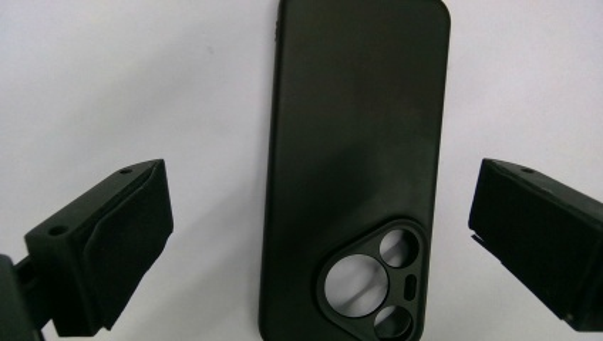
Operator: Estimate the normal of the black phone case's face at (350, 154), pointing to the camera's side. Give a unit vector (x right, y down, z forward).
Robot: (0.11, 0.06, -0.99)
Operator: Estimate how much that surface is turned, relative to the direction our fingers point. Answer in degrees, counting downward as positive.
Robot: -14
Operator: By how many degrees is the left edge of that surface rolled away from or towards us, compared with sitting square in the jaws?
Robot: 6 degrees towards
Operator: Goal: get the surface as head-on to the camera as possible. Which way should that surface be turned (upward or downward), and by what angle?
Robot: Turn it 1 degree up
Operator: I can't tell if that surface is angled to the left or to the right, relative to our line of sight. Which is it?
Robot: Right
